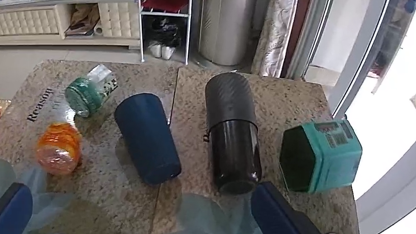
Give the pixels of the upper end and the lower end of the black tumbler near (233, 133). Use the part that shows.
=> (226, 72) and (236, 194)
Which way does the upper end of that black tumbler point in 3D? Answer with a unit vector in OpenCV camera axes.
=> x=-0.04, y=-0.83, z=0.55
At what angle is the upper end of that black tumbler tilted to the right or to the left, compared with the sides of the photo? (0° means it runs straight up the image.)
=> Left by 5 deg.
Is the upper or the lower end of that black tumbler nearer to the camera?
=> Lower.
